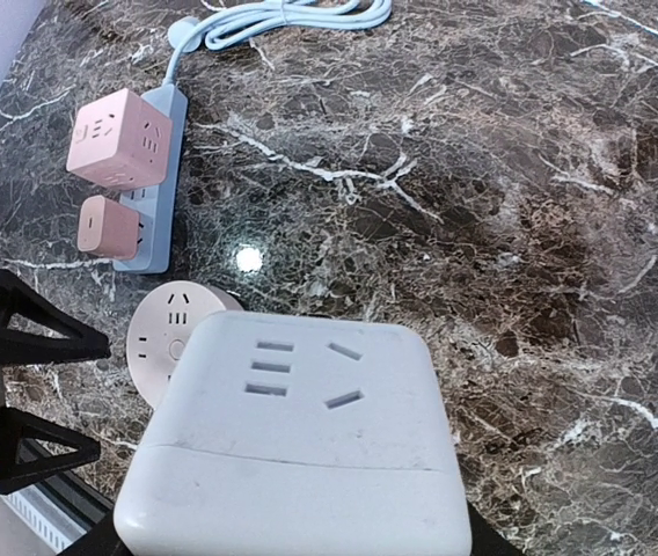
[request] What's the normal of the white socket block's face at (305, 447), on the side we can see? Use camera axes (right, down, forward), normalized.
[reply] (0.08, -0.86, -0.50)
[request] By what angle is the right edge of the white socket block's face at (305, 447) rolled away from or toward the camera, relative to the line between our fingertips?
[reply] Away from the camera by 3 degrees
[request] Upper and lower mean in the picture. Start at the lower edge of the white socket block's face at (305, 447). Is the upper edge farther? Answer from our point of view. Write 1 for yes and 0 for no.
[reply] 1
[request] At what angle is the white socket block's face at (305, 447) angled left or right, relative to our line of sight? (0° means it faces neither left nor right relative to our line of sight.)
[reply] Right by 4 degrees
